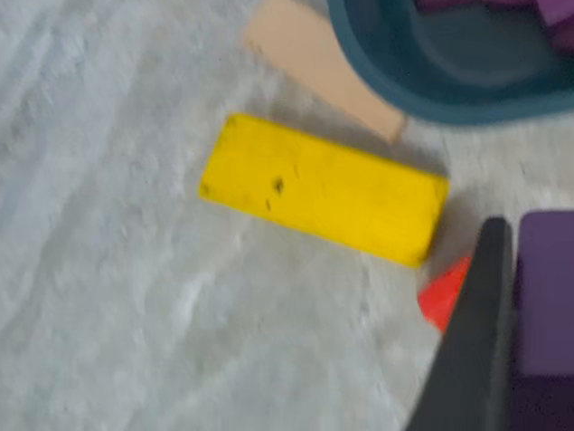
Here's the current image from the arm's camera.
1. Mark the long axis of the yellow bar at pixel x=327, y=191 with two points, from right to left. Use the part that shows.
x=435, y=230 and x=212, y=150
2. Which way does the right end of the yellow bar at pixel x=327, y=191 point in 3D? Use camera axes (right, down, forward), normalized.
x=0.88, y=0.36, z=-0.32
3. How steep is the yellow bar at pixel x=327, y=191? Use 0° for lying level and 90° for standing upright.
0 deg
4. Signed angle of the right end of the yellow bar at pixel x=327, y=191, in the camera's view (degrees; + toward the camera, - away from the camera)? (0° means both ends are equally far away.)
17
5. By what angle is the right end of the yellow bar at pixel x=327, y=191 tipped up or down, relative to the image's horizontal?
Down by 20 deg
